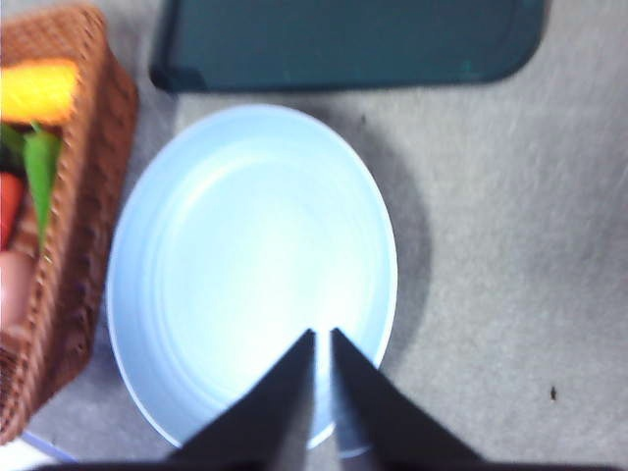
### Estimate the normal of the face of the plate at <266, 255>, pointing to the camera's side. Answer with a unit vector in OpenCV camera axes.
[-0.47, -0.15, -0.87]

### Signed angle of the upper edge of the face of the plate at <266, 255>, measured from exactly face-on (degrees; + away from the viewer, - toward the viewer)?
8

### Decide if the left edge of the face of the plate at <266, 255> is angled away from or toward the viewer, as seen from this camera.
Away

